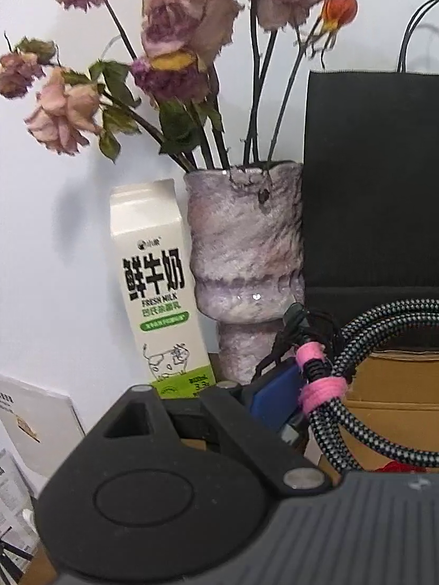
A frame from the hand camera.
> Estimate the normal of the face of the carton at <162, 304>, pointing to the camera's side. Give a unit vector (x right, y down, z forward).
x=0.21, y=0.28, z=-0.94
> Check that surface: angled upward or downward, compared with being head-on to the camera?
Down
